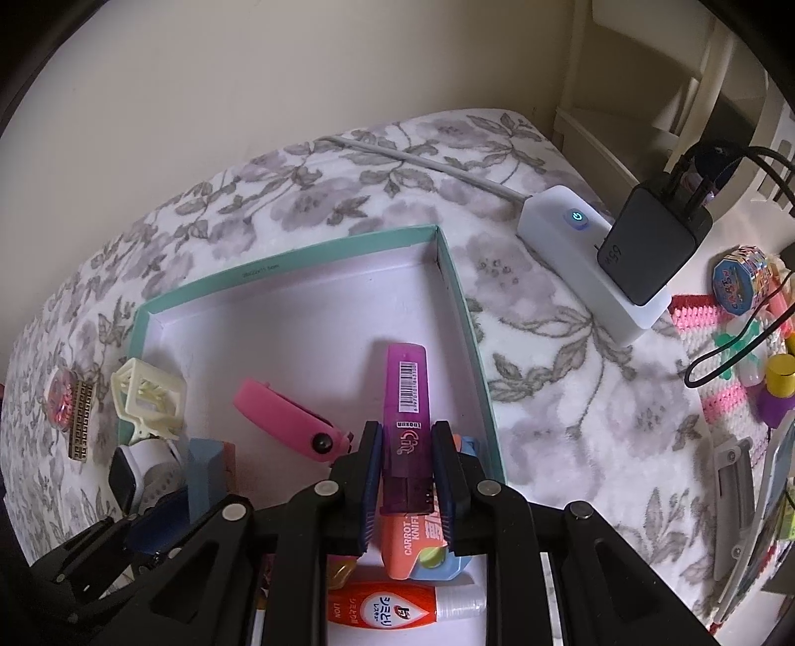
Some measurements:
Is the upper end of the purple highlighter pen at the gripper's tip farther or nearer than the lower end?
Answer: Farther
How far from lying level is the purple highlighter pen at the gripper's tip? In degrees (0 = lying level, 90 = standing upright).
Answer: 10 deg
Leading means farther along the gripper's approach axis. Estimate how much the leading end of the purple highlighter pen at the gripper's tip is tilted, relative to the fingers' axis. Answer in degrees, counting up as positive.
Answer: 43
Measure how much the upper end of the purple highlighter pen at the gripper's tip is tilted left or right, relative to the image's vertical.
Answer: 1 deg left
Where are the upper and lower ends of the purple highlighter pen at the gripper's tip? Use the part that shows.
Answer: (404,343) and (408,514)
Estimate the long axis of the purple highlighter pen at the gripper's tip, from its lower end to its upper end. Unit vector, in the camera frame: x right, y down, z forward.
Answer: (-0.01, -0.79, 0.61)
